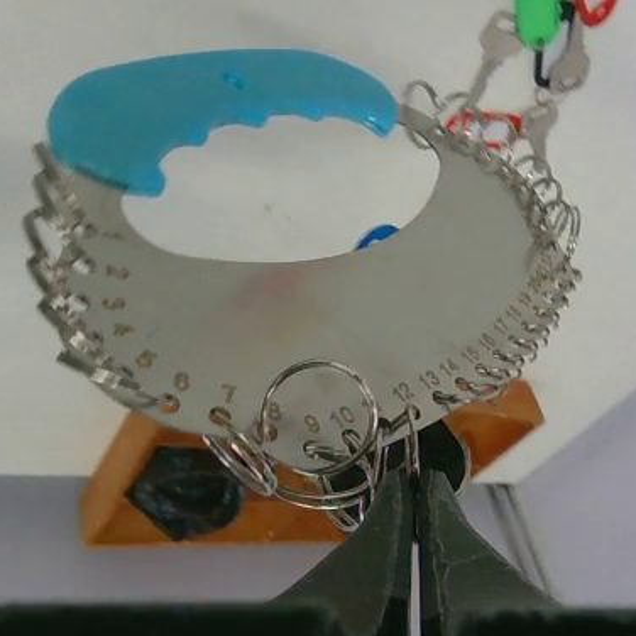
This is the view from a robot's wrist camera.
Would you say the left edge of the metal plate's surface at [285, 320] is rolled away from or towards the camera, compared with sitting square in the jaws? Towards the camera
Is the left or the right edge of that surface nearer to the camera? The left edge
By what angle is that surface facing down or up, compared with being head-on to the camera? Up by 39 degrees
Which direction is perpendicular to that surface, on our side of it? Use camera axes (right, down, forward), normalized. x=0.34, y=-0.60, z=-0.73
